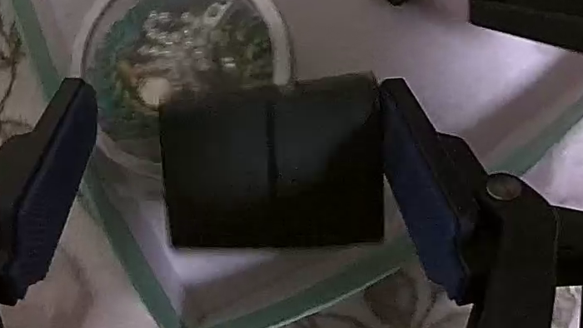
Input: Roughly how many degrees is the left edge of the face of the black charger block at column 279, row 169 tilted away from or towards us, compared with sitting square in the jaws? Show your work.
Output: Normal (right, down, forward): [-0.10, 0.25, -0.96]
Line between the fingertips: [0.99, -0.02, 0.13]
Result: 14 degrees away
